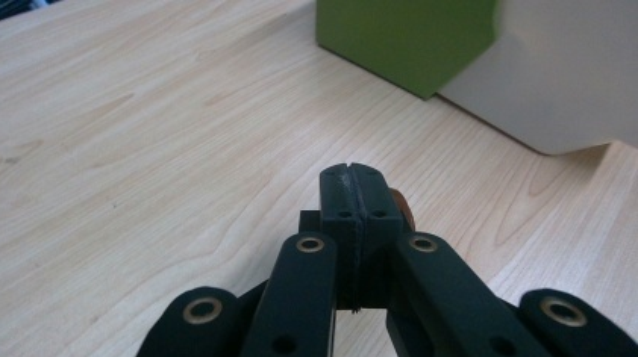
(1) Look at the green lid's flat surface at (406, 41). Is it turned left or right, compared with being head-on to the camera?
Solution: Left
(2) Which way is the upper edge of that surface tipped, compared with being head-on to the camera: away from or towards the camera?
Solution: Towards the camera
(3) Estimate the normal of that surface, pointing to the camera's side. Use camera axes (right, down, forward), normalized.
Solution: [-0.65, 0.60, -0.47]
